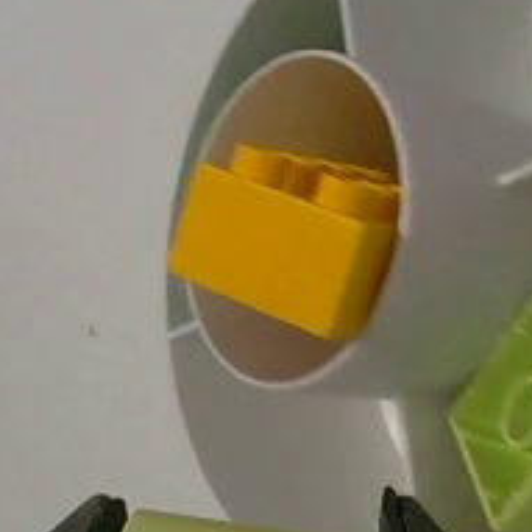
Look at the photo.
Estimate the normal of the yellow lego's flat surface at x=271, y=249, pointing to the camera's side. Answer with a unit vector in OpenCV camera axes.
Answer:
(-0.44, -0.05, -0.90)
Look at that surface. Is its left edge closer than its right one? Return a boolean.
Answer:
False
